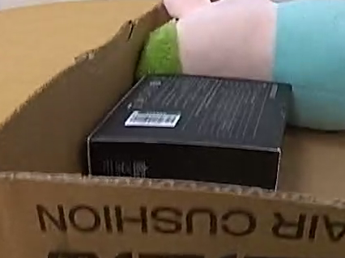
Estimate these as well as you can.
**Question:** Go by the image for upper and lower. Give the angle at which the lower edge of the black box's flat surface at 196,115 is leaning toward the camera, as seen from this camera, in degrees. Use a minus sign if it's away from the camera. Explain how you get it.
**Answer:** Normal (right, down, forward): (0.00, -0.90, -0.43)
Result: 66

